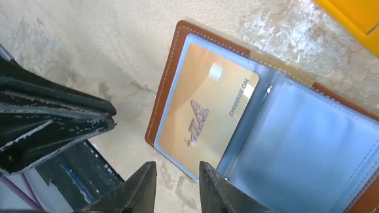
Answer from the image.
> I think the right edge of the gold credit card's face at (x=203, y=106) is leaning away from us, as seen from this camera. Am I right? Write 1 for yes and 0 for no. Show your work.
Normal (right, down, forward): (-0.61, 0.12, -0.79)
Result: 0
